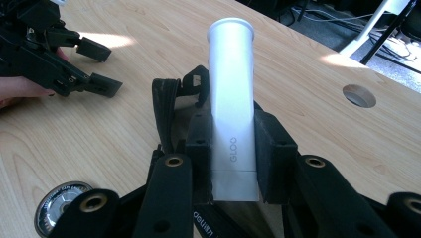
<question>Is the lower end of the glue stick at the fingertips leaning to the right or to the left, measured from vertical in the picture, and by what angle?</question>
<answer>2 degrees to the right</answer>
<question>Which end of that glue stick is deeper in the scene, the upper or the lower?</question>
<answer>The upper end</answer>
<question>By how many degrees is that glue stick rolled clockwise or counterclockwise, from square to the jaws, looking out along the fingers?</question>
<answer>1 degree counterclockwise</answer>
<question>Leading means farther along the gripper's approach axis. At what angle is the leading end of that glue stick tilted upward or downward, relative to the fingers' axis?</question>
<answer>56 degrees upward</answer>
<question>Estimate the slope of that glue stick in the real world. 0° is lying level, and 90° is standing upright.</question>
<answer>21 degrees</answer>
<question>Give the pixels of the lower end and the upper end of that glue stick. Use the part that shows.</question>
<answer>(236,200) and (228,18)</answer>
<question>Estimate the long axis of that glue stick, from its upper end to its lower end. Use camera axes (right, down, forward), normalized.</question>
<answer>x=0.01, y=0.96, z=-0.28</answer>
